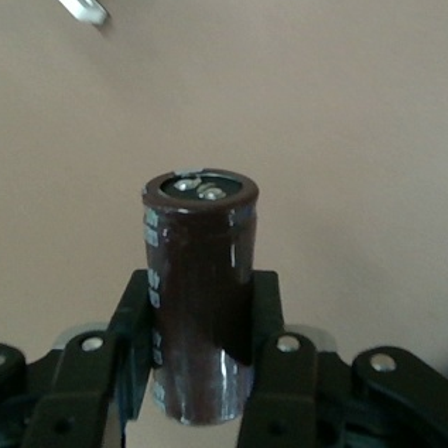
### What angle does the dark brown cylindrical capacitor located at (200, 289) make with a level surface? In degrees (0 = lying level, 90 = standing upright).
4°

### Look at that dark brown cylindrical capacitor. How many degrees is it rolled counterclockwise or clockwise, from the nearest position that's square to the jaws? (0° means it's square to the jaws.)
CW by 2°

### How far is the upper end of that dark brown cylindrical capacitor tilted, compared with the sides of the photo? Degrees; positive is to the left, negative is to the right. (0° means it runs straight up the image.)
0

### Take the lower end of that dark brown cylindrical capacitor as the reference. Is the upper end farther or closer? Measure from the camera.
closer

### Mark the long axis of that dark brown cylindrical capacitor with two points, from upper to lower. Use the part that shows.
(200, 170) and (201, 424)

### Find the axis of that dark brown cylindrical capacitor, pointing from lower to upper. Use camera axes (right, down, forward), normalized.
(0.01, -0.91, -0.42)

